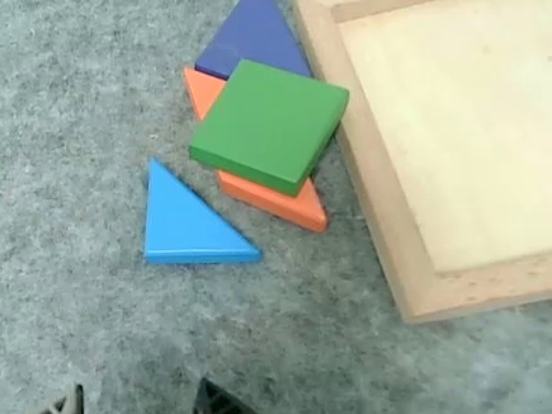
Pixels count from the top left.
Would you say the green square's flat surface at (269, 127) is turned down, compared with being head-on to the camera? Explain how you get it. Normal (right, down, forward): x=0.08, y=-0.49, z=-0.87
Result: nope
